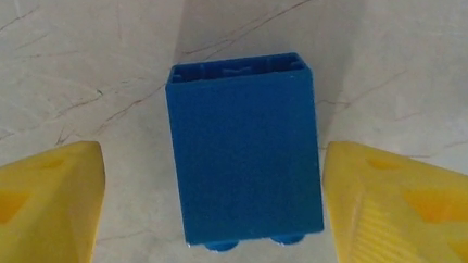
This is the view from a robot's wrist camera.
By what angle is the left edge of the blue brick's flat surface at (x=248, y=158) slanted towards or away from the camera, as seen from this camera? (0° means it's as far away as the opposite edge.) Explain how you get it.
Normal (right, down, forward): (0.04, 0.42, -0.91)
Result: 4° towards the camera.
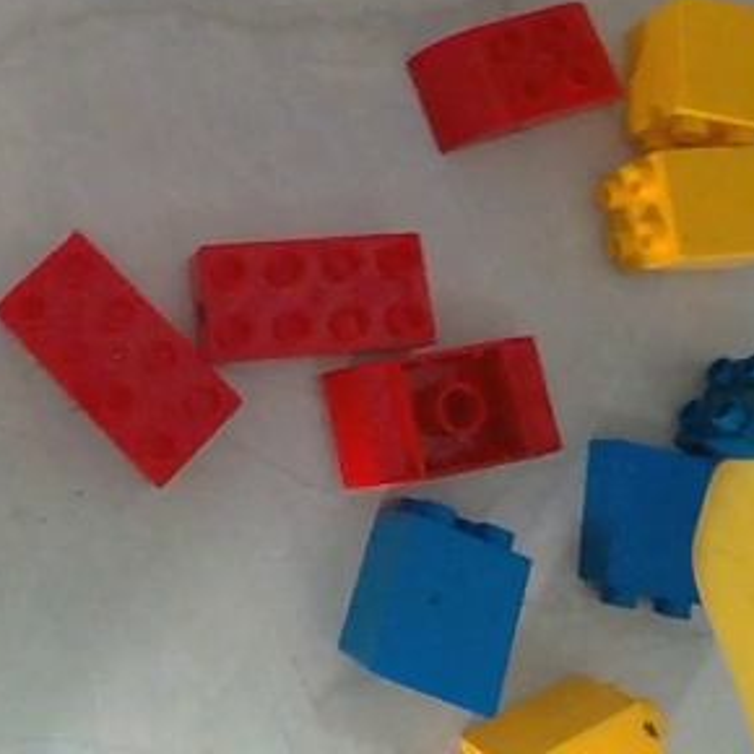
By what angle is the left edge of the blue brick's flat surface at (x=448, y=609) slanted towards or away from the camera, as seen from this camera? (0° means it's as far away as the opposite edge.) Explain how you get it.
Normal (right, down, forward): (0.28, -0.09, -0.96)
Result: 19° towards the camera.
